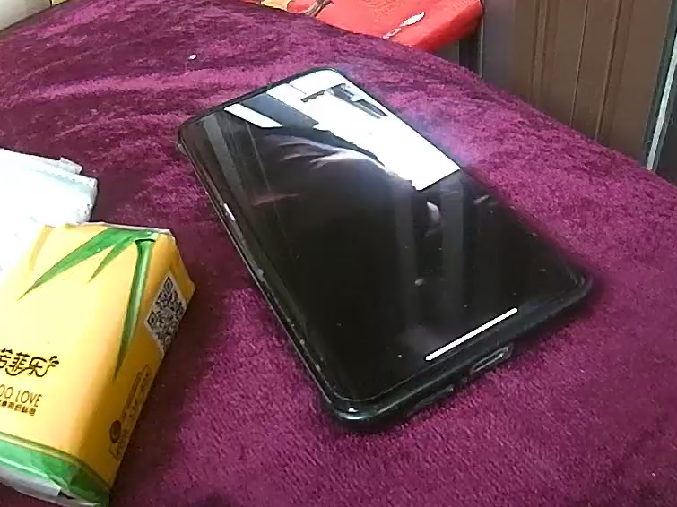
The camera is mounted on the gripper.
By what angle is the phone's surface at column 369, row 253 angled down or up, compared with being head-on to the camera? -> 45° up
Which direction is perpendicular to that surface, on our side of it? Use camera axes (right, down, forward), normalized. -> x=-0.15, y=-0.70, z=-0.70
